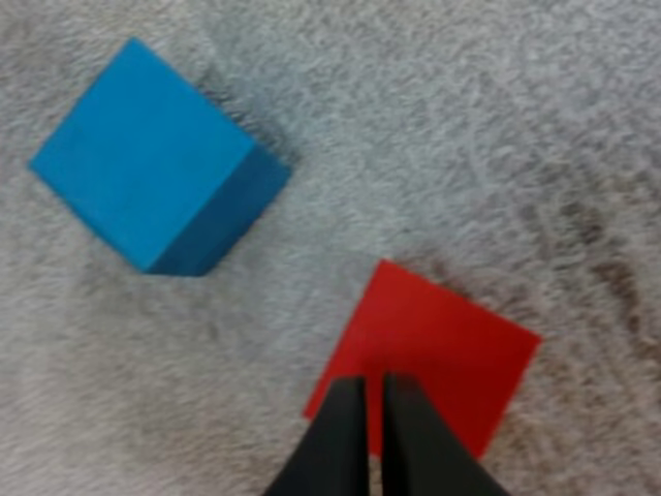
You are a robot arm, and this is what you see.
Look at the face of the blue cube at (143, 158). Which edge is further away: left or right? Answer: The left edge
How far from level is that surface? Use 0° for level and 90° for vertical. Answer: 1 deg
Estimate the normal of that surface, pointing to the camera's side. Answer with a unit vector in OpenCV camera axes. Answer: [-0.14, -0.03, -0.99]
